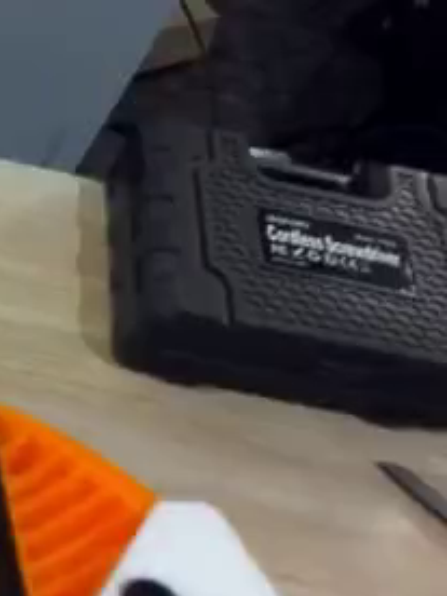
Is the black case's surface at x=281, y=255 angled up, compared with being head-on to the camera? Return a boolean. True
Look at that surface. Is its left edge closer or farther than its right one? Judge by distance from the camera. Closer
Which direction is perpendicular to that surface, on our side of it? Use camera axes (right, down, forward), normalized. [0.51, -0.50, -0.70]
